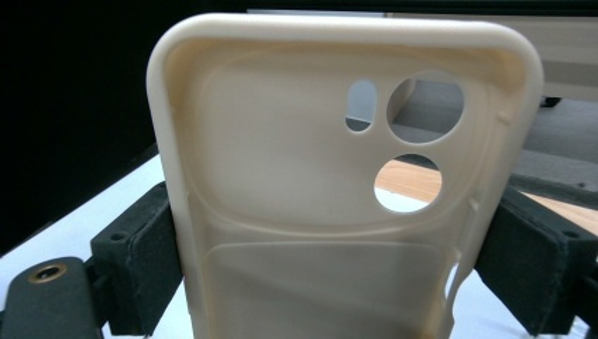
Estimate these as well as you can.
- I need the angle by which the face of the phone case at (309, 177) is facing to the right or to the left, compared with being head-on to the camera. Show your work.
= Normal (right, down, forward): x=-0.04, y=0.37, z=-0.93
Result: 0 degrees
